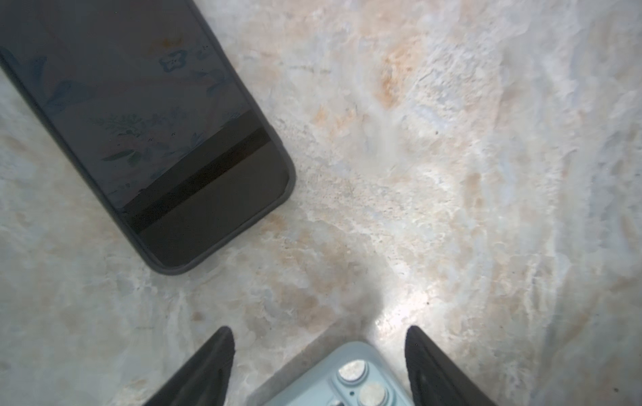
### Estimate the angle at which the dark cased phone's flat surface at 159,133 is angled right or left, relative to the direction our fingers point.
Right by 3 deg

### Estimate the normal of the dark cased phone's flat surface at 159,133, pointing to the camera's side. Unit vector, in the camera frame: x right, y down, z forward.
x=0.07, y=0.04, z=-1.00

